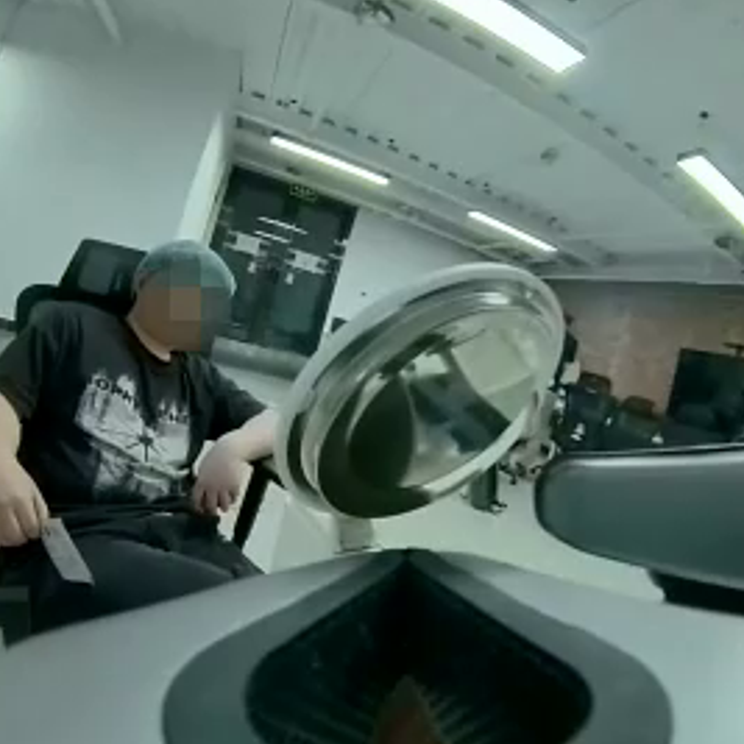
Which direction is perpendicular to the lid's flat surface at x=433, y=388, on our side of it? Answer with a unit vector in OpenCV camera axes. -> [0.44, 0.54, -0.72]
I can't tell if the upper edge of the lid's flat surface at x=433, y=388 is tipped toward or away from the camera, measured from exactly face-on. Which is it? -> Toward.
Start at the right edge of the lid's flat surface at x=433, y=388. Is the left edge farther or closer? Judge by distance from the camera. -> Closer.
